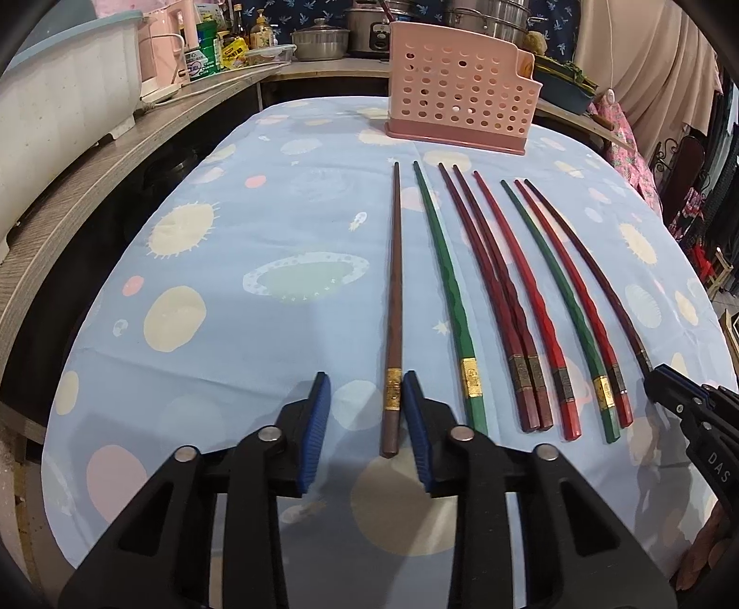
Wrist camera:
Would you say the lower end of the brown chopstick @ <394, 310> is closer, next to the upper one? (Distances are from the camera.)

Yes.

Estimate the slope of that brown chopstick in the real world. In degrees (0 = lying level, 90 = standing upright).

0 deg.

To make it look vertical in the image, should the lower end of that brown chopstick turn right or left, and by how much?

Turn it 2 deg right.

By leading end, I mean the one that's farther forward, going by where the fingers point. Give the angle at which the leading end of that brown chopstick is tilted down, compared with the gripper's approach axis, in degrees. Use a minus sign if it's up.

-39

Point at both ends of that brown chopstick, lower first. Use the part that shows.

<388, 458> and <396, 162>

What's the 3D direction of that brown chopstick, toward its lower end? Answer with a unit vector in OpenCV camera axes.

(-0.07, 0.81, -0.58)

